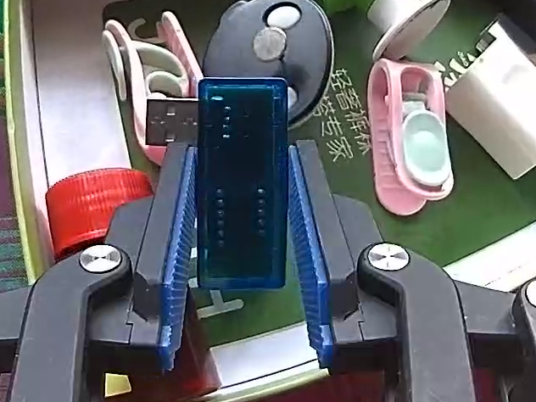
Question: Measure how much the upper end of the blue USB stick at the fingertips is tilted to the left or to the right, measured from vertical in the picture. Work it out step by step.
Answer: Ends: upper (x=243, y=79); lower (x=243, y=290)
Result: 0 deg

